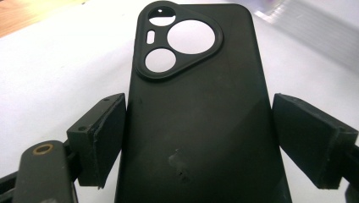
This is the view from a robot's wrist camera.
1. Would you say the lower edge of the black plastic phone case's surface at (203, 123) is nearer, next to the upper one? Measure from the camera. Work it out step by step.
Normal (right, down, forward): (0.00, -0.39, -0.92)
Result: yes
